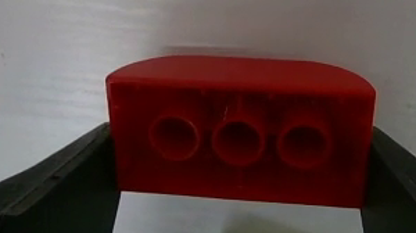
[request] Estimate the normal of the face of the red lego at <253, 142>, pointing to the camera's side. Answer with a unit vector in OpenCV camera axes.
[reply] [-0.19, 0.39, -0.90]
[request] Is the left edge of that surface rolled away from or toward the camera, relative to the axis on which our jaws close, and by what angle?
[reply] 5 degrees away from the camera
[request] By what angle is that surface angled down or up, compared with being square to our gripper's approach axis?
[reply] 32 degrees up
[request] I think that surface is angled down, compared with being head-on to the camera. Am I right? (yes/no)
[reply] Yes
